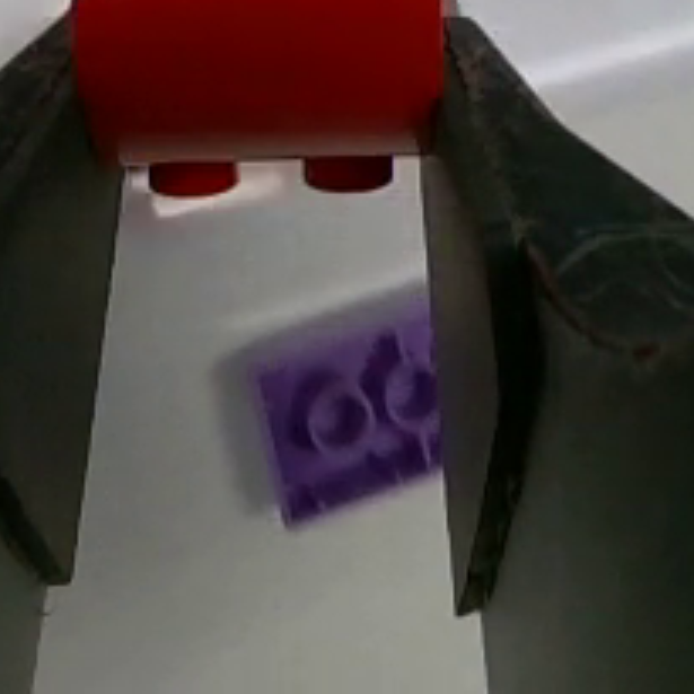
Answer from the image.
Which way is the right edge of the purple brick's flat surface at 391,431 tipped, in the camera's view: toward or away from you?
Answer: away
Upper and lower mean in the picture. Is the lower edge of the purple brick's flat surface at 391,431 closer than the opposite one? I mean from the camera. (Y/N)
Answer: N
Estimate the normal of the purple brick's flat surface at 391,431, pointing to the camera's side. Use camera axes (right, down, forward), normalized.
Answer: (0.31, 0.19, -0.93)
